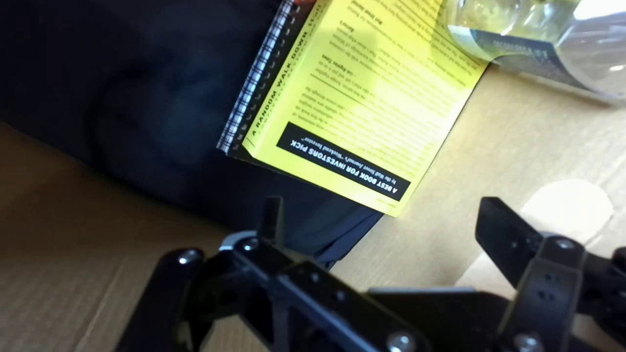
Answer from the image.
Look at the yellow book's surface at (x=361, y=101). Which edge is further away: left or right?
the right edge
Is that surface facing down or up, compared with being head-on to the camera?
down
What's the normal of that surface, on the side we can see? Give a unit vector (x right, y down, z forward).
(0.28, 0.35, -0.89)
